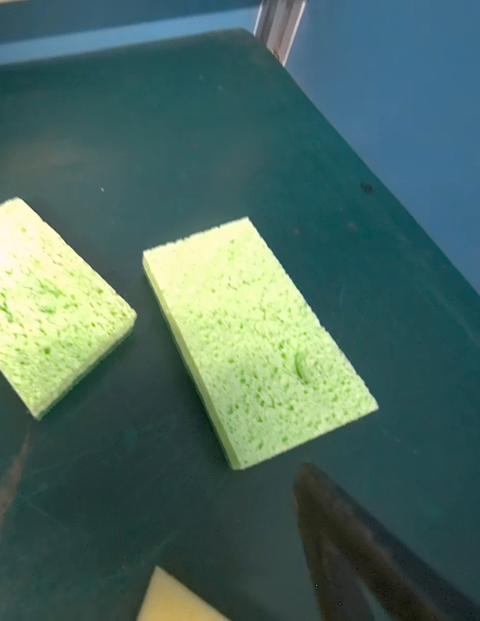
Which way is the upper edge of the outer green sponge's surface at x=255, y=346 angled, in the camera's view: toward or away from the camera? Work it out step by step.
Normal (right, down, forward): (0.27, -0.46, -0.85)
Result: away

